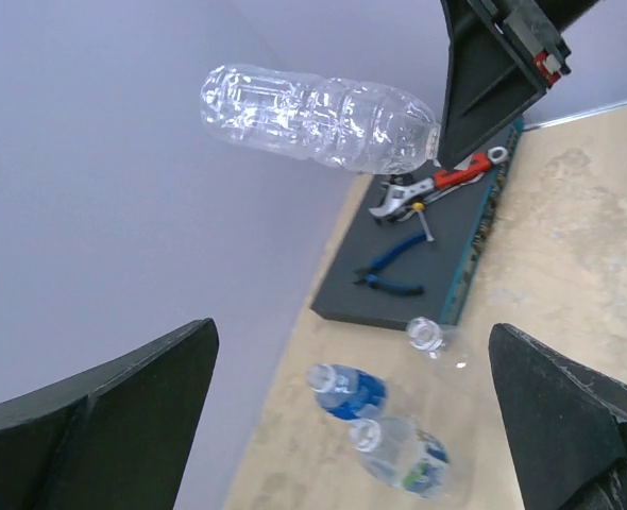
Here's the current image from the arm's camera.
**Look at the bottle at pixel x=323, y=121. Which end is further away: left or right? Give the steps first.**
Ends: left x=200, y=94; right x=437, y=146
Axis, right to left (right, down, forward): x=-0.89, y=-0.27, z=0.37
Result: Left.

